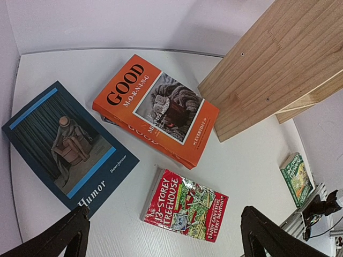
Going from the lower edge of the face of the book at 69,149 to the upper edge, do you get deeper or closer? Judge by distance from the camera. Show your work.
Normal (right, down, forward): (0.39, -0.36, -0.85)
Result: deeper
